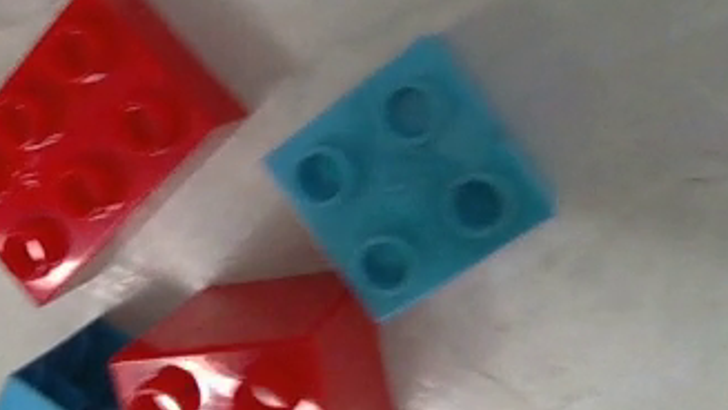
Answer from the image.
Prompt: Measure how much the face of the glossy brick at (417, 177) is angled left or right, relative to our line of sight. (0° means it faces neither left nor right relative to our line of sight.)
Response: left by 8 degrees

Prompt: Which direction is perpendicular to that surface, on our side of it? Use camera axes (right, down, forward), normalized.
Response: [-0.20, 0.13, -0.97]

